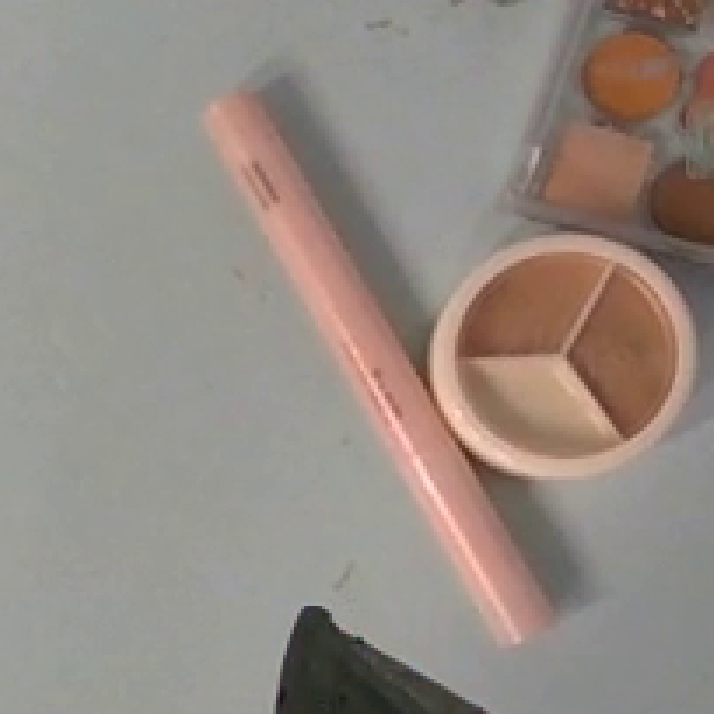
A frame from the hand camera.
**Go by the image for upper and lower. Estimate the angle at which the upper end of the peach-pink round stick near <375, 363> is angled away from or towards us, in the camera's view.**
away from us by 4°

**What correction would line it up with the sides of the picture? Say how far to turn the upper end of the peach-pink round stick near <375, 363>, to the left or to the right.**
turn it to the right by 30°

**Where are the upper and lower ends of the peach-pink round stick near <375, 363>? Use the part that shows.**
<222, 98> and <532, 637>

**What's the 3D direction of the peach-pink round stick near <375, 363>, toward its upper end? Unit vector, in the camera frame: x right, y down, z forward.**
x=-0.49, y=-0.87, z=0.08

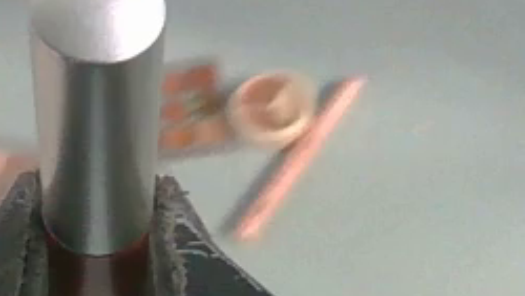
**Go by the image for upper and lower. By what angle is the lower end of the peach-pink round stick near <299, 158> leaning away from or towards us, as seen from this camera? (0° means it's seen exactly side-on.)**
towards us by 24°

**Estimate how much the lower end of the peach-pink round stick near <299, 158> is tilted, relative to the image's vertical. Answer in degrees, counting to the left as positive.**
36

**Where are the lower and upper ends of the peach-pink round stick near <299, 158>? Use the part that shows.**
<239, 239> and <359, 75>

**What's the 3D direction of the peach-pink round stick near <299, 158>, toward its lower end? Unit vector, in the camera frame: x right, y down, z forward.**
x=-0.55, y=0.74, z=-0.39

